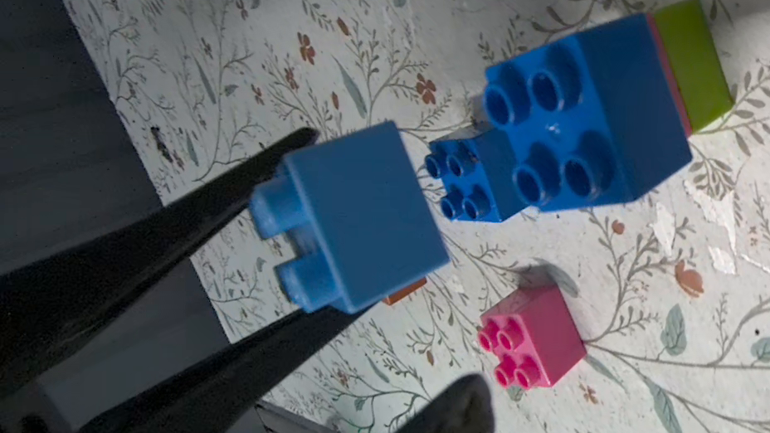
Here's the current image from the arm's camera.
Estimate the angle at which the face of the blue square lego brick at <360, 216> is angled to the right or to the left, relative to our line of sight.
5 degrees right

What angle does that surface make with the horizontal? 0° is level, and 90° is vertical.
77 degrees

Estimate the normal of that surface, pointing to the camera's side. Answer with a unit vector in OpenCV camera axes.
(0.11, -0.02, -0.99)

